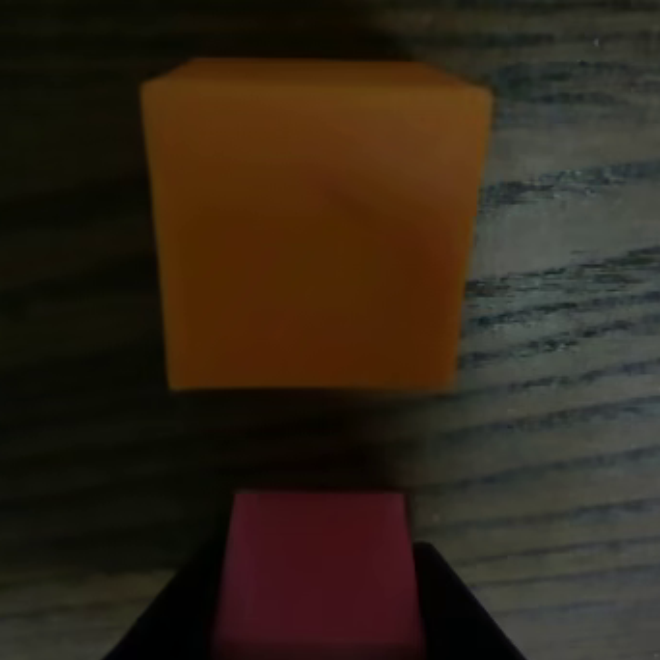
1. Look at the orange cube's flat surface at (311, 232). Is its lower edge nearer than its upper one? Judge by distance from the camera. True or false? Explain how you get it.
Normal (right, down, forward): x=0.10, y=0.45, z=-0.89
Result: false
